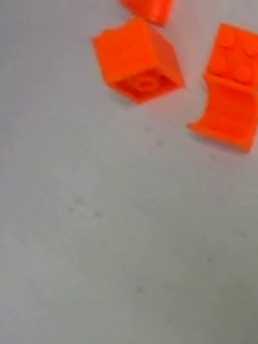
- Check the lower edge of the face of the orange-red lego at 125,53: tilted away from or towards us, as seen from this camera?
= Towards.
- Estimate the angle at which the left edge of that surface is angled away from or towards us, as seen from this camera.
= 32° away.
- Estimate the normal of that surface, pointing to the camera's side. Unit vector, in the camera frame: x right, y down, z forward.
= x=-0.51, y=-0.18, z=-0.84
